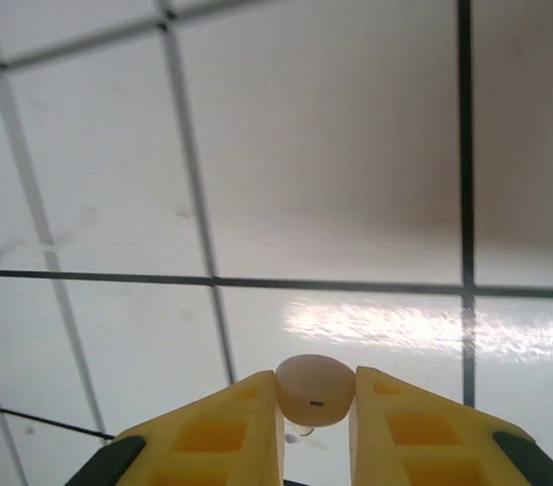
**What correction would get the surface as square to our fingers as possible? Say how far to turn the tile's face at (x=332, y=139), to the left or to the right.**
turn it 22 deg right

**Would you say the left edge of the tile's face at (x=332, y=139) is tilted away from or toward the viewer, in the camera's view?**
away

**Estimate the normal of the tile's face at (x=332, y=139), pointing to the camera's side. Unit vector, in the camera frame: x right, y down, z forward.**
x=-0.44, y=0.27, z=-0.86

